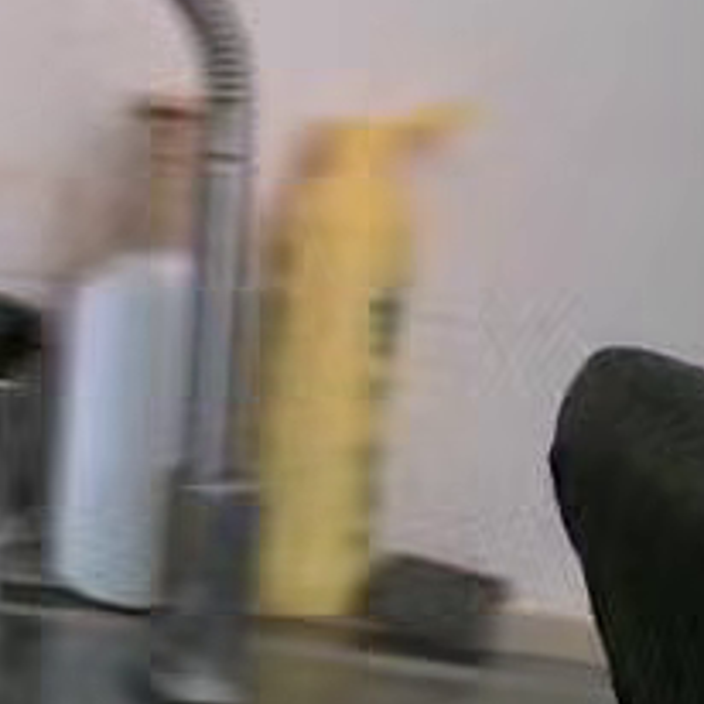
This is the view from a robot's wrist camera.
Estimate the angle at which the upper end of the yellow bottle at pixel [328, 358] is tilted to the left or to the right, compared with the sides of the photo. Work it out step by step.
Ends: upper [351, 100]; lower [304, 618]
Result: 5 degrees right
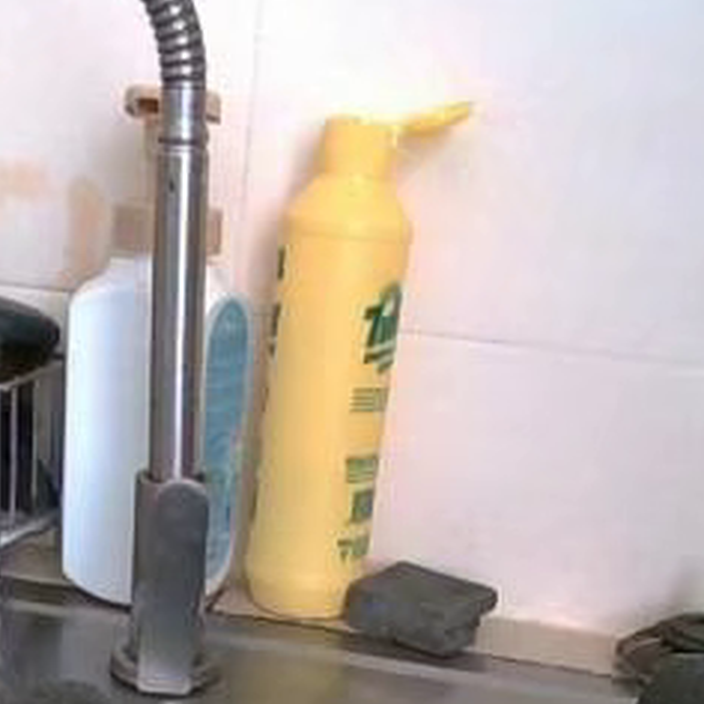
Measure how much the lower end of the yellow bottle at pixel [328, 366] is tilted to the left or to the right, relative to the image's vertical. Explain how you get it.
Ends: lower [297, 617]; upper [362, 91]
Result: 7 degrees left
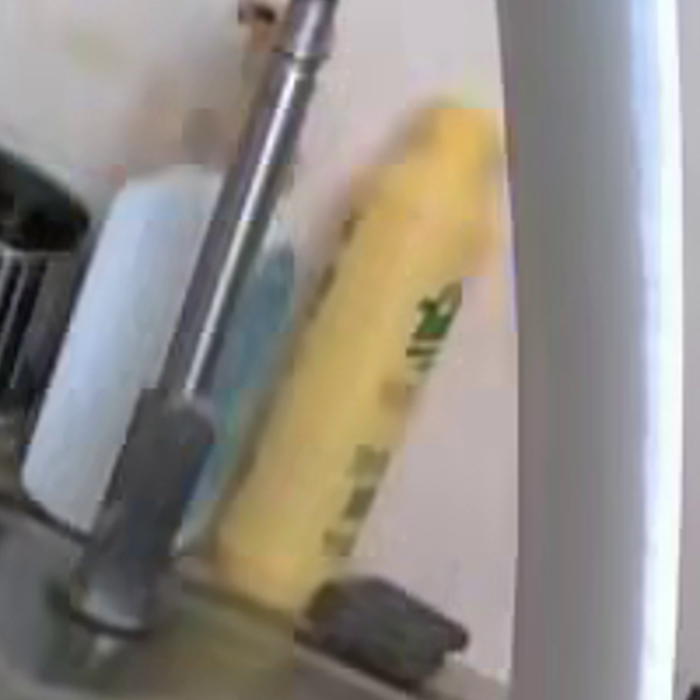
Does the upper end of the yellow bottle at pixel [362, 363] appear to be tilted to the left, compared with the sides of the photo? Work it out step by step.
Ends: upper [469, 106]; lower [263, 603]
Result: no
